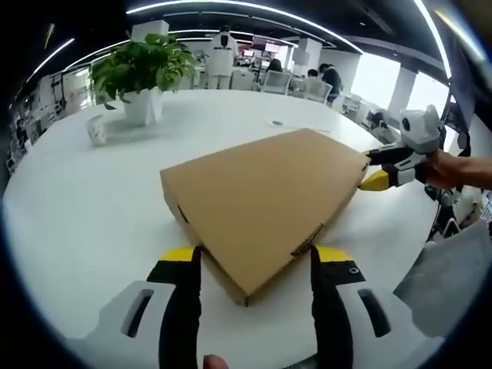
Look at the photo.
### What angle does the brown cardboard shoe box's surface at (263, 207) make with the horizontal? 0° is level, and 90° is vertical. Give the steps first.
Normal (right, down, forward): [0.08, -0.75, -0.66]
Up: [0.12, -0.72, -0.68]
Result: 3°

